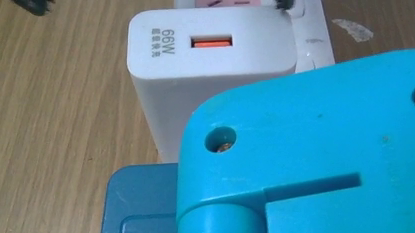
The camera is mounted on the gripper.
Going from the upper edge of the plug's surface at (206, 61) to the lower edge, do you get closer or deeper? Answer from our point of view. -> closer
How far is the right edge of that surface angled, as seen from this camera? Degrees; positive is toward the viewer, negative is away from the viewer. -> 10
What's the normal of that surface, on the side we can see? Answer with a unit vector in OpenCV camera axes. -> x=-0.13, y=-0.58, z=-0.81
